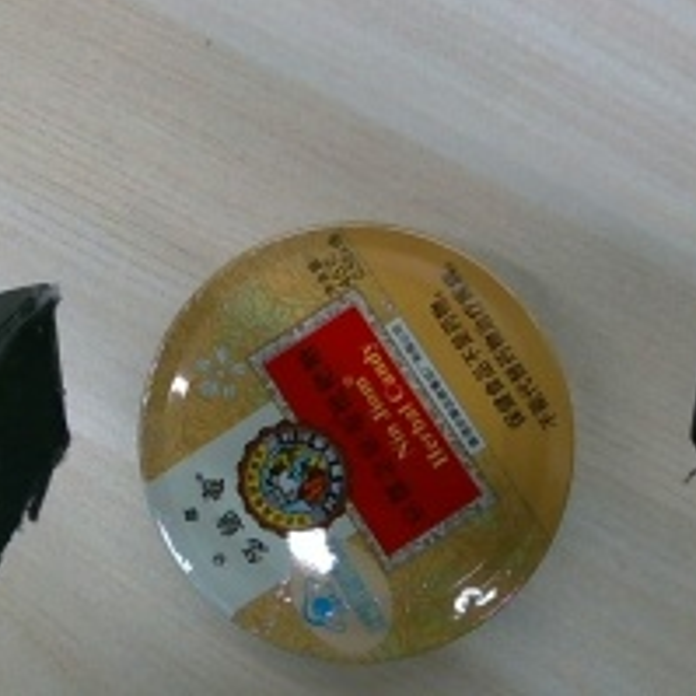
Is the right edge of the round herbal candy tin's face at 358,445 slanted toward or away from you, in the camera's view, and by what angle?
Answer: away from me by 1 degree
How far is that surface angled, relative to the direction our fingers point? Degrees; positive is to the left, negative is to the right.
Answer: 3
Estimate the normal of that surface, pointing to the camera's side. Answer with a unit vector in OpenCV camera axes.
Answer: (0.00, 0.02, -1.00)
